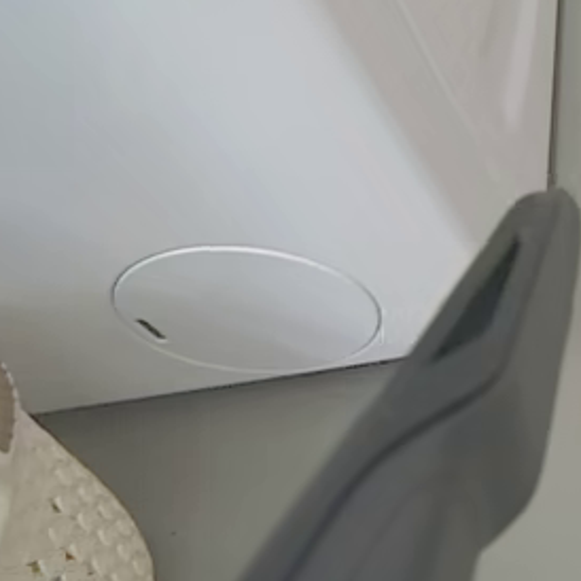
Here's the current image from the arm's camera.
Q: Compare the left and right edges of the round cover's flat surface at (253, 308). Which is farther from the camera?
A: The left edge.
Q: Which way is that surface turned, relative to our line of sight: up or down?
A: Down.
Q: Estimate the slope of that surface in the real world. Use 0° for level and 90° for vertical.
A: 90°.
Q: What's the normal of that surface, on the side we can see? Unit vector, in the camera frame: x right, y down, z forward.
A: [-0.15, 0.86, -0.49]
